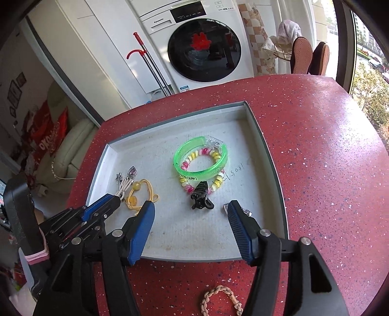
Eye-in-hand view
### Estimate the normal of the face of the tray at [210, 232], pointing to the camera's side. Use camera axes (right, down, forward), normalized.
(-0.33, -0.55, -0.77)

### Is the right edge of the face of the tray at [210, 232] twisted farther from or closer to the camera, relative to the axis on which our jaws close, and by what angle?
21 degrees closer

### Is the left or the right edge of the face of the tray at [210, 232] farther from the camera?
left

